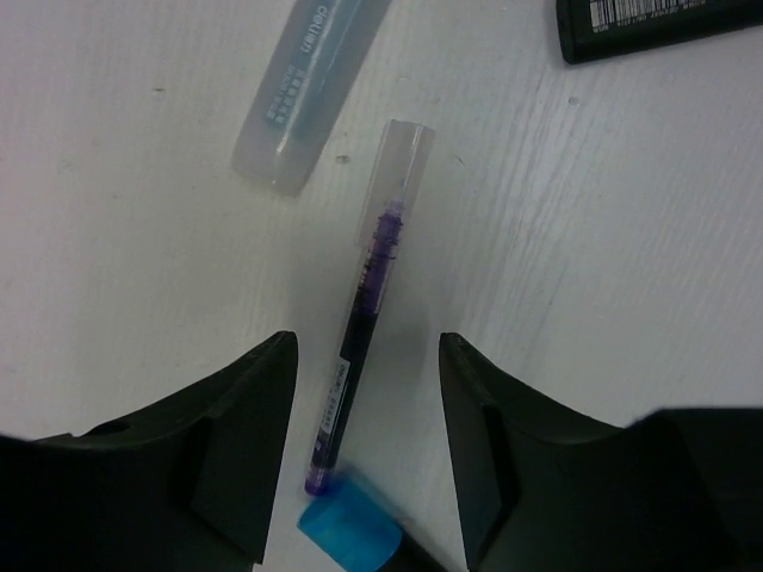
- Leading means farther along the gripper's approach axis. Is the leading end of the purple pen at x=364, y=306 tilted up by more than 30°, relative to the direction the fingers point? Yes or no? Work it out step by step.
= Ends: upper x=412, y=123; lower x=316, y=495
Axis, lower to upper (right, down, forward): (0.25, -0.95, -0.16)
Fingers: (0.00, -0.77, 0.64)
Result: Yes
